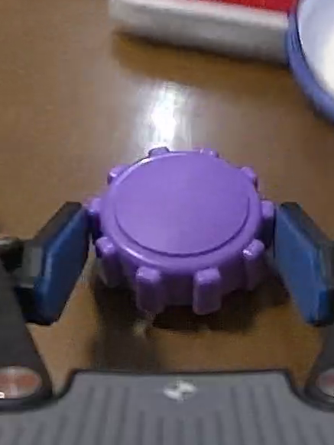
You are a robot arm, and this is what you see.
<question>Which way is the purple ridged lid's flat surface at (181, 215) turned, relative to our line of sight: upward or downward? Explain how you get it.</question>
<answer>Normal (right, down, forward): [-0.04, -0.57, -0.82]
Result: up</answer>
